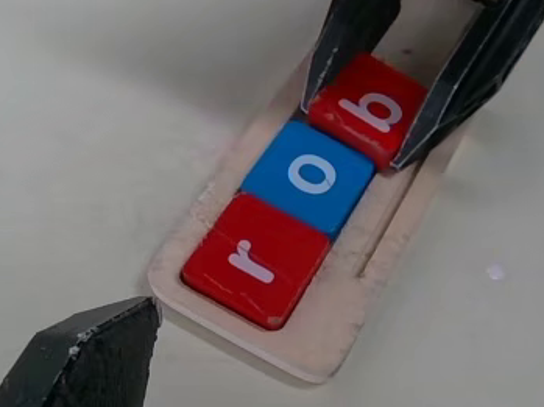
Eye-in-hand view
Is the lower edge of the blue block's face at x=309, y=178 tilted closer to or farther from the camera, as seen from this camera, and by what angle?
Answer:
32 degrees closer to the camera
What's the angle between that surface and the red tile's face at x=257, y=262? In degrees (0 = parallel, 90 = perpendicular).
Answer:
1 degree
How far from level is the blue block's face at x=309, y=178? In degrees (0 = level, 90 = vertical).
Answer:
3 degrees
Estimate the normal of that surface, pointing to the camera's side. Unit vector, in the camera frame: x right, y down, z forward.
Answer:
[0.04, -0.50, -0.87]
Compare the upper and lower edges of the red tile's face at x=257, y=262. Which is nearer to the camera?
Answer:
the lower edge
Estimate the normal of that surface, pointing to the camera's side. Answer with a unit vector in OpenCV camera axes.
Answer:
[0.02, -0.49, -0.87]
